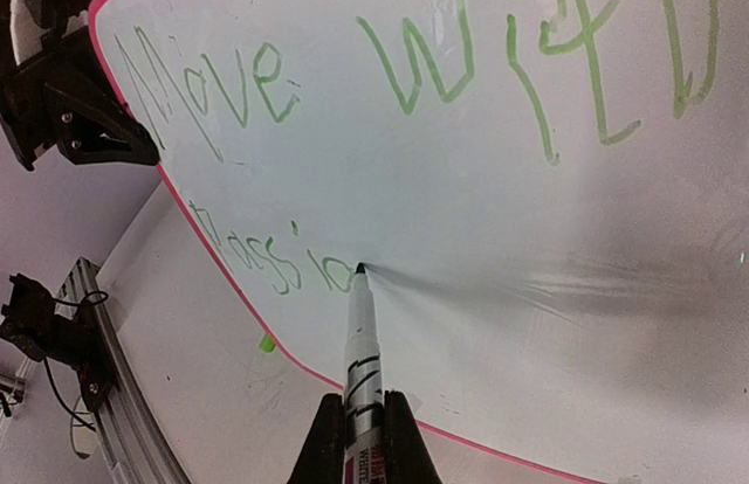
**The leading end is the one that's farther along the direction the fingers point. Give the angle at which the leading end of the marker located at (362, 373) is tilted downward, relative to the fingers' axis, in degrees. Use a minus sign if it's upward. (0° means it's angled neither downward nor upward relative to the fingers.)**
-2

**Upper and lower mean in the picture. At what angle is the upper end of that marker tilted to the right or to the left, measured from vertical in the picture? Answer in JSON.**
{"direction": "none", "degrees": 0}

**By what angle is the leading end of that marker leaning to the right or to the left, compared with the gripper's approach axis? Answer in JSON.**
{"direction": "left", "degrees": 1}

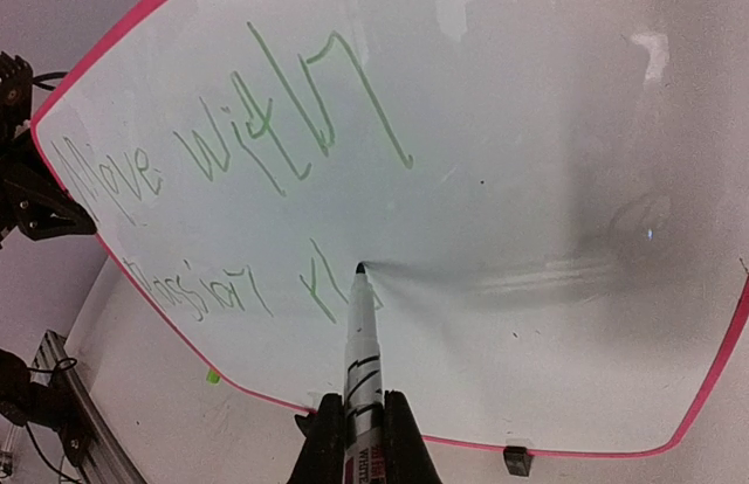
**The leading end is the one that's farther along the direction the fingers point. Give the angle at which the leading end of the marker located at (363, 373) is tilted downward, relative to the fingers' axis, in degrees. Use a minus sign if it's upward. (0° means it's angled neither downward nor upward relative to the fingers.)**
4

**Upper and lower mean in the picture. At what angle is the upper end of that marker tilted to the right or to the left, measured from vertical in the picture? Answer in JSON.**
{"direction": "left", "degrees": 1}

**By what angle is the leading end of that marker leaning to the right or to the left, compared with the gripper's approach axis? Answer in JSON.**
{"direction": "left", "degrees": 1}

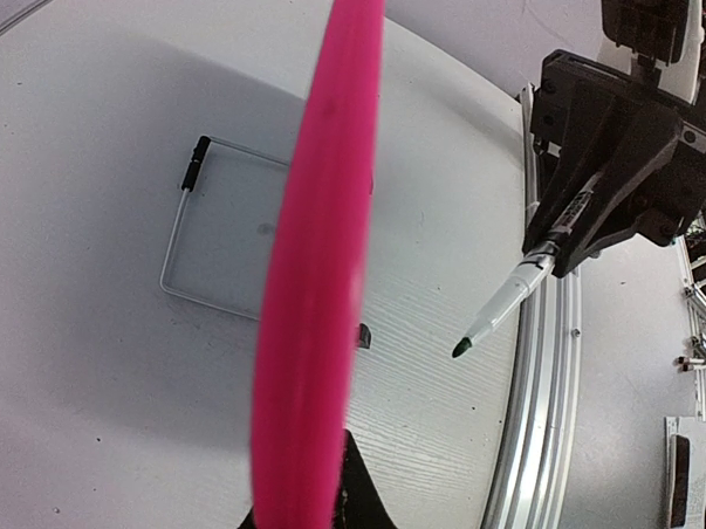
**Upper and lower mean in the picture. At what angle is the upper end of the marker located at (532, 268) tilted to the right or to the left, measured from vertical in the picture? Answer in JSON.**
{"direction": "right", "degrees": 39}

